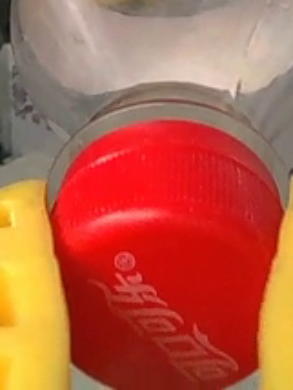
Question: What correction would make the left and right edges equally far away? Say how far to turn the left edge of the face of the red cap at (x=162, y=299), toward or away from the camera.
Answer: turn it 3° toward the camera

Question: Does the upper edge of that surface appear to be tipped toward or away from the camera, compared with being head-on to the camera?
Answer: toward

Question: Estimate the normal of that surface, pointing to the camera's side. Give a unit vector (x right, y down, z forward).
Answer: (-0.05, 0.63, -0.78)

